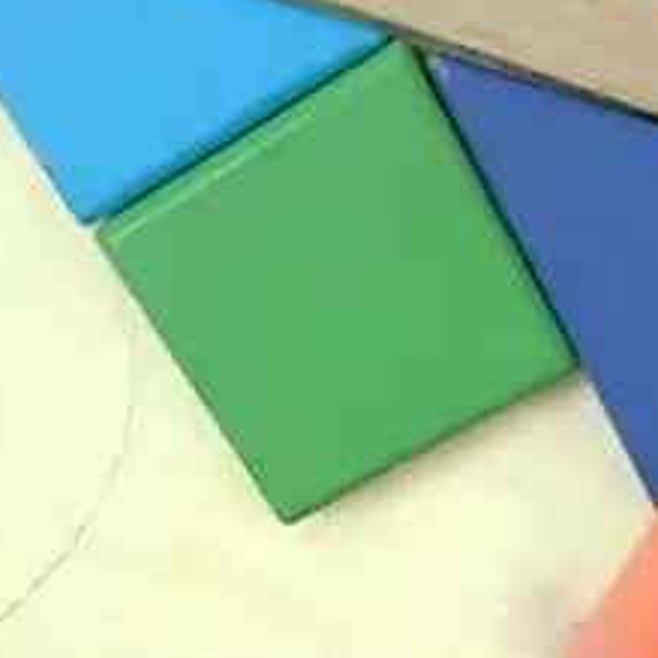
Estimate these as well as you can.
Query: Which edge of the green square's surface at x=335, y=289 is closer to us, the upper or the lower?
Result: Upper.
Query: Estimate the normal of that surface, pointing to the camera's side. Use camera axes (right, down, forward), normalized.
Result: (-0.10, 0.31, -0.95)
